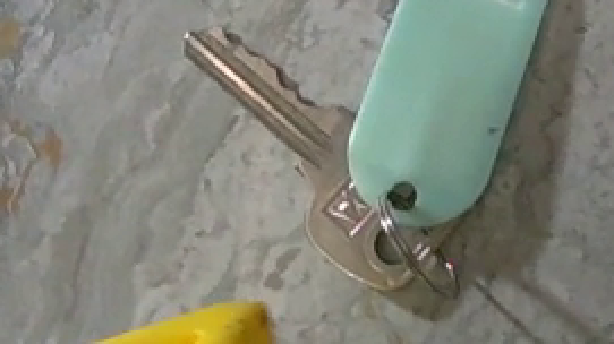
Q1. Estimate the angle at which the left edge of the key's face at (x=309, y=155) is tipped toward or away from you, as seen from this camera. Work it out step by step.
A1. Normal (right, down, forward): (-0.31, -0.09, -0.95)
Result: away by 18°

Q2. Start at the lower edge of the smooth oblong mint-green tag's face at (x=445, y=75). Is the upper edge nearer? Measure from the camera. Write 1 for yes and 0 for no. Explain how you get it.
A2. Normal (right, down, forward): (-0.21, -0.13, -0.97)
Result: 0

